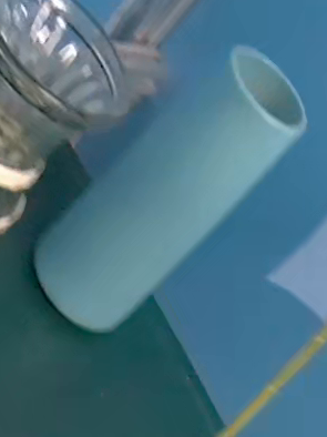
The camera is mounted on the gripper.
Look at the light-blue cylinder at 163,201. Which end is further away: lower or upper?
lower
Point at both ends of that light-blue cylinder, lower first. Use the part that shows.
58,310 and 286,75
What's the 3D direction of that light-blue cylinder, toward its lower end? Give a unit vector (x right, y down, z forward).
(-0.66, 0.63, 0.42)
